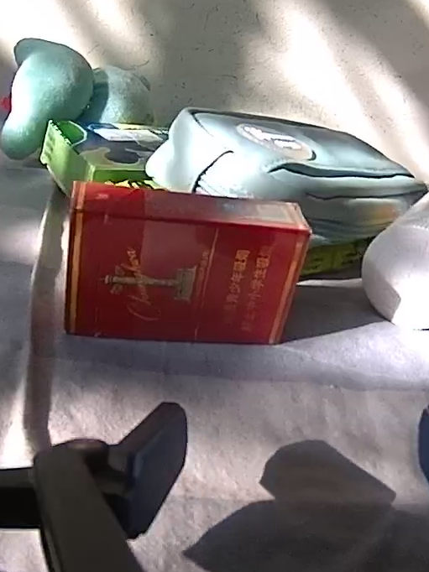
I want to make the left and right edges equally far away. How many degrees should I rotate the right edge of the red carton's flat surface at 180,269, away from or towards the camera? Turn it 7° towards the camera
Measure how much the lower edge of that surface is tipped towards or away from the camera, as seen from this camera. 31° away from the camera
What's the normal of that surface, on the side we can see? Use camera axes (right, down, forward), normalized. x=0.15, y=0.54, z=-0.83
